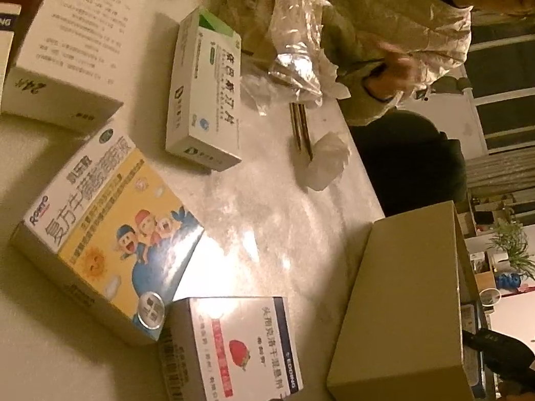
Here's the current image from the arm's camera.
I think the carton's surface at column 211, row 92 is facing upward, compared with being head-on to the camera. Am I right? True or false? true
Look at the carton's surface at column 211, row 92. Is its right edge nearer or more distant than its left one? more distant
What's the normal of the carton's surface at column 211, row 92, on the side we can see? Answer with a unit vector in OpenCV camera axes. (0.80, -0.31, -0.51)
